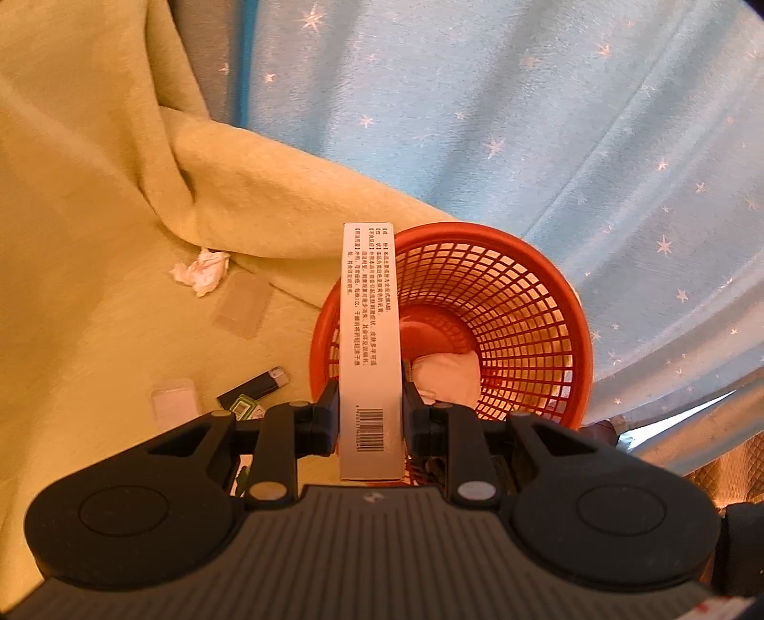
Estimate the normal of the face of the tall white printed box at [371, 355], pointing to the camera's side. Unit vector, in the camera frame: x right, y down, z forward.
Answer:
x=0.03, y=-0.35, z=-0.94
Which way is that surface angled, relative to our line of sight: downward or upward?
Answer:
Upward.
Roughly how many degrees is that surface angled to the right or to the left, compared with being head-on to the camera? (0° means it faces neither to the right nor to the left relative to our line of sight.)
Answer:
0 deg.
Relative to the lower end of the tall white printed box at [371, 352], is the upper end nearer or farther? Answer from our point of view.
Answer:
Farther.
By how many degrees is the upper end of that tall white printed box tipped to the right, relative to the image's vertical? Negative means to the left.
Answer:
0
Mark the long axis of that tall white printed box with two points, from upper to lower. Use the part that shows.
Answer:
[372, 222] and [370, 481]
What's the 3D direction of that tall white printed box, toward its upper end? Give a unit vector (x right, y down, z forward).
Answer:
x=0.00, y=-0.94, z=0.35
